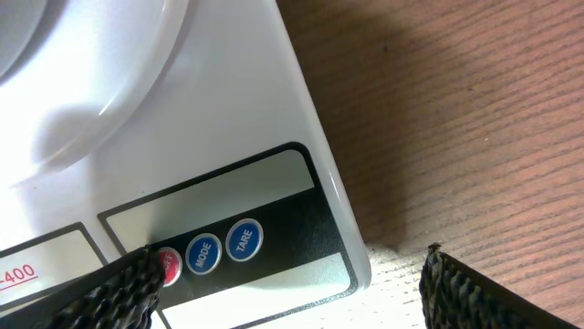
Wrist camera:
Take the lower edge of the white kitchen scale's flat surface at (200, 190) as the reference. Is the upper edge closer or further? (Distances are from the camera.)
Closer.
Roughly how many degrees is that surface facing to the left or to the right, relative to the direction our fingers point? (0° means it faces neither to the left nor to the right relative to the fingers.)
To the right by 1 degree.
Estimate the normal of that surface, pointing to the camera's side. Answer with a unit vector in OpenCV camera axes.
[0.01, 0.23, -0.97]
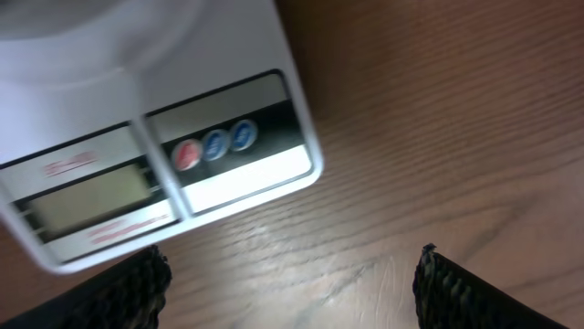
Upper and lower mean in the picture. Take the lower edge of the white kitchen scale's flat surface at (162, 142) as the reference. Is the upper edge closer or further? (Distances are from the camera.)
Closer.
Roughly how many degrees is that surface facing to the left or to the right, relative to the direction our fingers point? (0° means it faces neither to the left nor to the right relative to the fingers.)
To the right by 9 degrees.
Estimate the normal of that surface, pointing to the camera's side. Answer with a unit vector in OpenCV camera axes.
[0.15, 0.28, -0.95]
